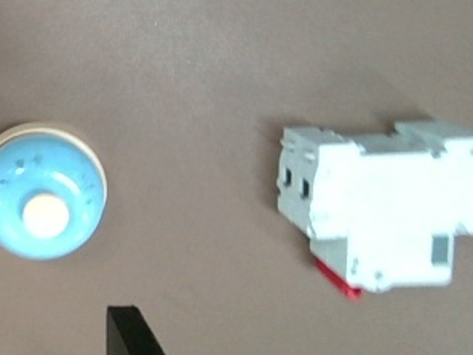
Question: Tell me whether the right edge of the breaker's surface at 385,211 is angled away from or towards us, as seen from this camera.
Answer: Away

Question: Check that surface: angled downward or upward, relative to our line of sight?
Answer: Down

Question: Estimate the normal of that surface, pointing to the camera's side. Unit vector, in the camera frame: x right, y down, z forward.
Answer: x=0.32, y=0.29, z=-0.90

